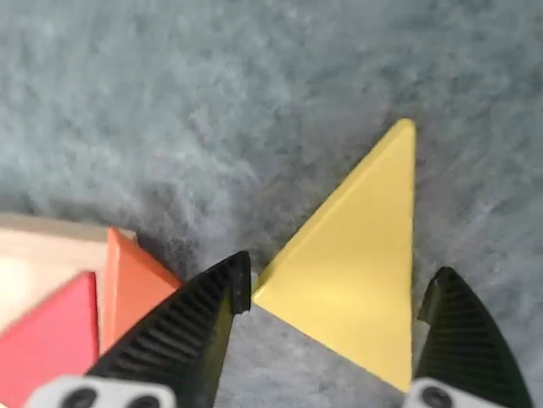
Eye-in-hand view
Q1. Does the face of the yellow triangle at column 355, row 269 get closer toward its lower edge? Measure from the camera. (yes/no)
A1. No

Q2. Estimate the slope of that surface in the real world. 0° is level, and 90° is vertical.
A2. 2°

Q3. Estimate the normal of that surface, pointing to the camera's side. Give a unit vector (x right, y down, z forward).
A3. [0.00, 0.42, -0.91]

